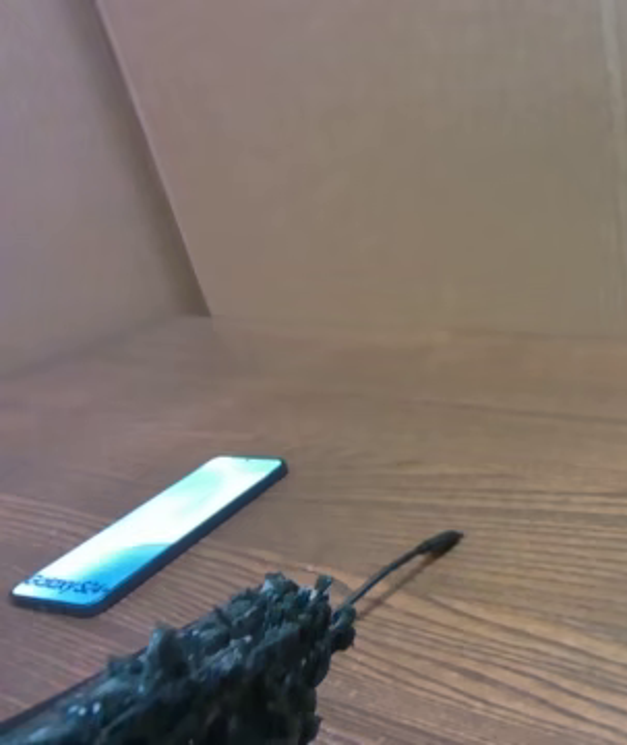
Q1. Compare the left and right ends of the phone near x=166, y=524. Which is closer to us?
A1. the left end

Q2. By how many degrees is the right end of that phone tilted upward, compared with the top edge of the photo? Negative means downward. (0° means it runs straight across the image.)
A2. 35

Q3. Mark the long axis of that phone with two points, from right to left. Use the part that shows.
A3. x=272, y=448 and x=33, y=618

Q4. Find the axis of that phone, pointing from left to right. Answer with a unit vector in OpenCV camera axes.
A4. (0.62, -0.43, 0.65)

